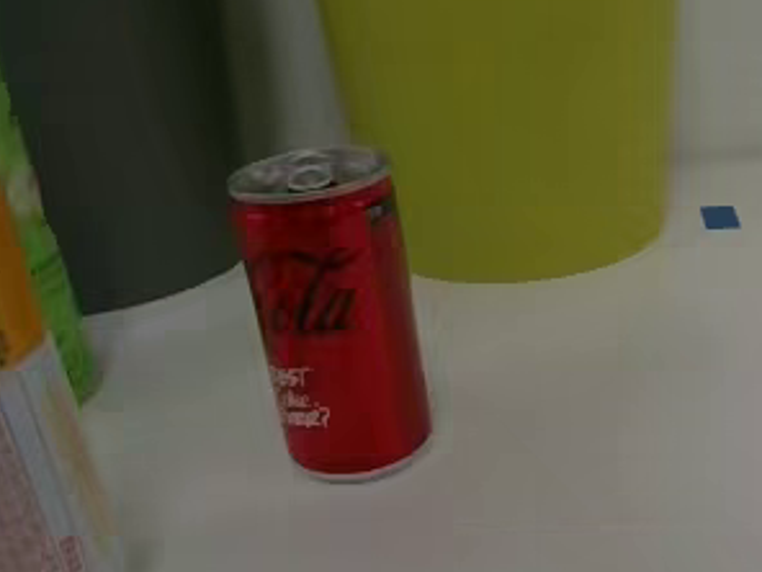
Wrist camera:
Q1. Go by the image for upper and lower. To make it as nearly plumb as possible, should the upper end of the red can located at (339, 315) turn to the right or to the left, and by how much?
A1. 0°

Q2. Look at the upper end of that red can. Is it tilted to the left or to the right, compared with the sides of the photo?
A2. left

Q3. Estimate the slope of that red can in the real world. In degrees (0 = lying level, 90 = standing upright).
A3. 90°

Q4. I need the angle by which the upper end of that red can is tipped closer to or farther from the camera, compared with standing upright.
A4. 0°

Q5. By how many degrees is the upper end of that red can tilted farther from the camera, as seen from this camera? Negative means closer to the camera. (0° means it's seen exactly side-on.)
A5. -24

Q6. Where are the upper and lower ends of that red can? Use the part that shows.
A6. (306, 149) and (371, 476)

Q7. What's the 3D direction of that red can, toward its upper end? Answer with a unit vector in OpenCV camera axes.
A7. [-0.15, -0.92, -0.37]

